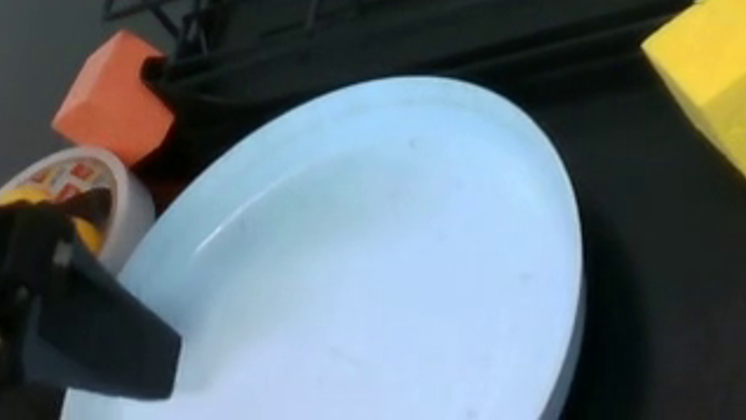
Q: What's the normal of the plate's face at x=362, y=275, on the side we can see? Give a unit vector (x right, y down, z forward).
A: x=-0.51, y=-0.53, z=-0.68
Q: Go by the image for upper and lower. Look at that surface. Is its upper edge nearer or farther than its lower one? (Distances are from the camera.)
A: farther
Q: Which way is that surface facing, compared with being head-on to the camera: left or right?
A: left
